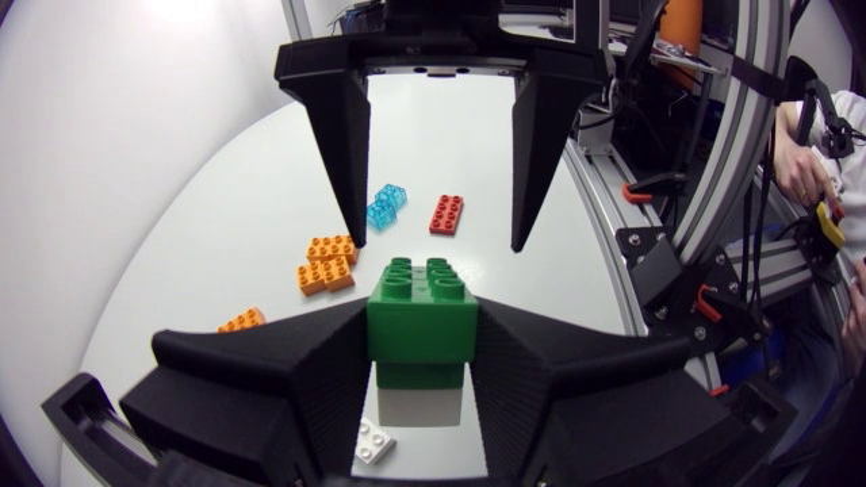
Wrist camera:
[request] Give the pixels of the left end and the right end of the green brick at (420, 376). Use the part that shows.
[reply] (376, 376) and (463, 375)
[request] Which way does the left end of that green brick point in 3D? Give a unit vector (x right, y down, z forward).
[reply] (-1.00, 0.02, -0.02)
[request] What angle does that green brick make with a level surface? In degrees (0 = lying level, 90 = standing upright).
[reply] 7 degrees
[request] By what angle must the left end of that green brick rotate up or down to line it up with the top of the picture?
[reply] Turn it up by 1 degree
